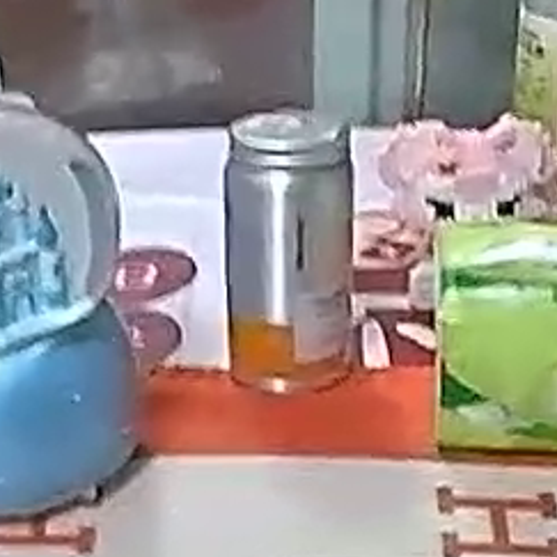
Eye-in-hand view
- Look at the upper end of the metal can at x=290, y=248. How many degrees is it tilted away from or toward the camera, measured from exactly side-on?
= 20 degrees toward
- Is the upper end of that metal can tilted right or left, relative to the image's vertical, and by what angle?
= 2 degrees left
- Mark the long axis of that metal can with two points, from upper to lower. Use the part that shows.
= x=286, y=108 and x=294, y=389
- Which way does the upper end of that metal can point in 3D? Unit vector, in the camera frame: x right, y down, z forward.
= [-0.04, -0.93, -0.35]
